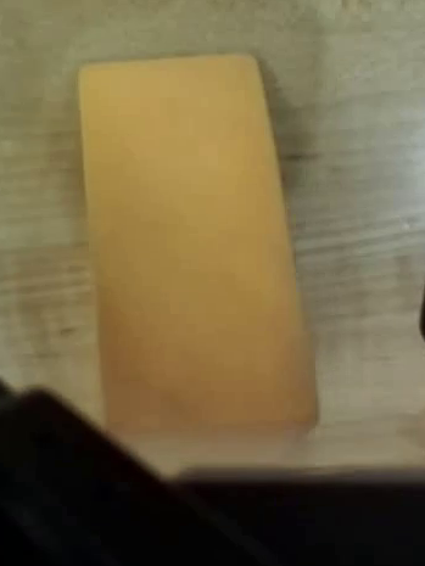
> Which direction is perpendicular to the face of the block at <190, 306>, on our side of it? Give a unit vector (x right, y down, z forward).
[0.08, -0.37, -0.93]
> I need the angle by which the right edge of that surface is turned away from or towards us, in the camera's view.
Away by 4°.
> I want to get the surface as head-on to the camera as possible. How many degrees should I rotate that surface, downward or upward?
Turn it down by 20°.
